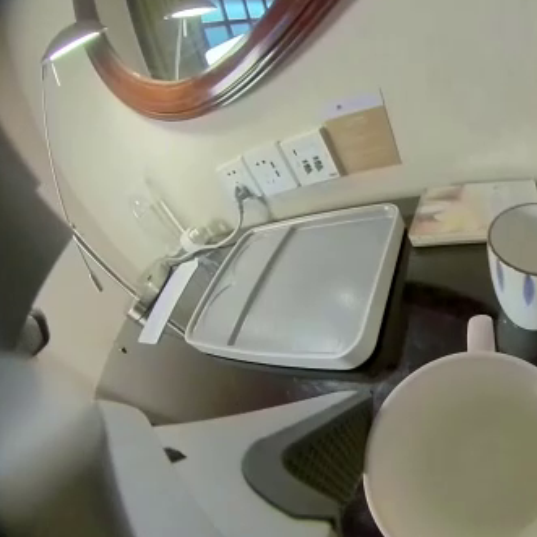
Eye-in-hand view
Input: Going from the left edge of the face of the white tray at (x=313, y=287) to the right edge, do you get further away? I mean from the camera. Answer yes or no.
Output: No
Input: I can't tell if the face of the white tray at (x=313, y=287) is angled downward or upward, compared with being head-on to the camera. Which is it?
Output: Up
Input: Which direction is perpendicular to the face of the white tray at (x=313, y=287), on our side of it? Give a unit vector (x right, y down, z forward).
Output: [-0.61, -0.63, -0.48]
